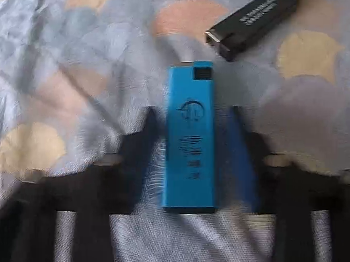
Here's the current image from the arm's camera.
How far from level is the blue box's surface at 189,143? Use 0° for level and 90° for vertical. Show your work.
Normal (right, down, forward): (-0.10, -0.37, -0.93)
Up: (-0.09, -0.36, -0.93)
Result: 1°.
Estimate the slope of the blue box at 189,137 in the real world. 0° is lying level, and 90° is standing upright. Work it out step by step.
Ends: upper 191,61; lower 188,213
Axis, lower to upper (right, down, forward): (0.05, -0.93, 0.36)
Up: (-0.09, -0.36, -0.93)
Result: 1°.
